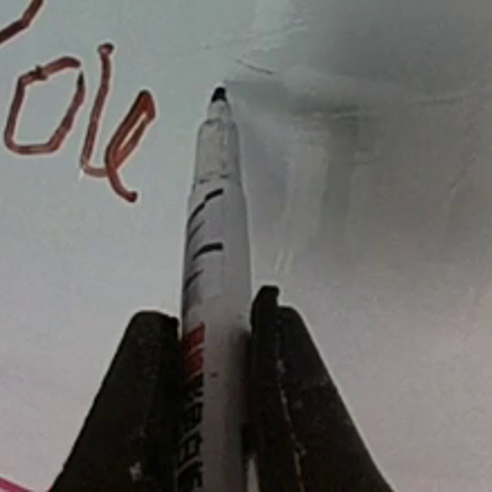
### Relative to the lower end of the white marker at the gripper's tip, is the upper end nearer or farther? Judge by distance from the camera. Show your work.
Ends: upper (220, 88); lower (210, 491)
Axis, lower to upper (right, down, forward): (-0.02, -0.53, 0.85)
Result: farther

